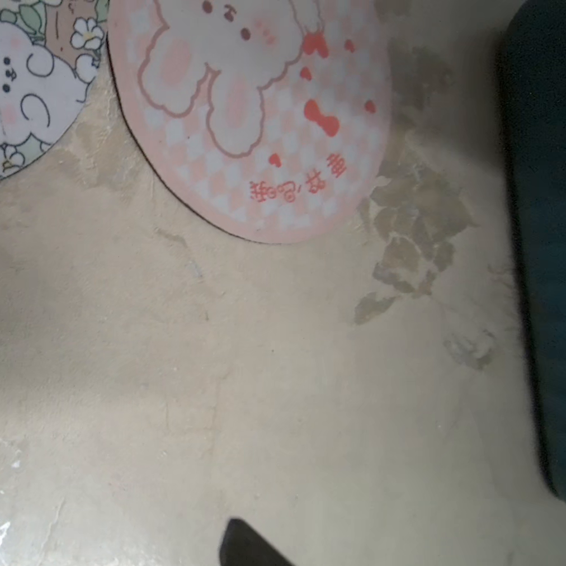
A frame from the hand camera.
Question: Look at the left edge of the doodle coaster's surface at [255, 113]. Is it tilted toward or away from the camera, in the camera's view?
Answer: toward

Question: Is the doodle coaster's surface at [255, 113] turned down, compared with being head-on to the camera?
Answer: no

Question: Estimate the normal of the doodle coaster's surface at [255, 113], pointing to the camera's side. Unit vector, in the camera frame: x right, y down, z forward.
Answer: (0.72, -0.10, -0.69)

